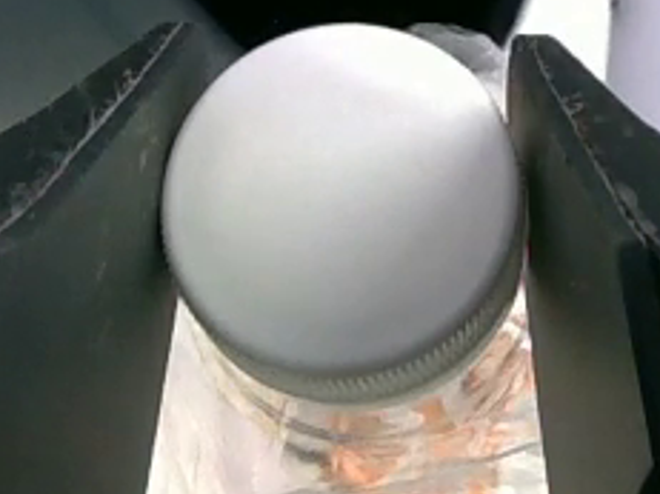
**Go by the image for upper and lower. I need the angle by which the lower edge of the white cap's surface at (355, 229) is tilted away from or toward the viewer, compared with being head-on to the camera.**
toward the viewer by 14°

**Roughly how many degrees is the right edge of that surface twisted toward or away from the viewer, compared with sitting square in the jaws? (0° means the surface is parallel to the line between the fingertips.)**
0°

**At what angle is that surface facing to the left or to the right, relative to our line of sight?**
to the left by 3°

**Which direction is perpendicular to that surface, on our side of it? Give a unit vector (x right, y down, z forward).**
x=-0.07, y=-0.23, z=-0.97

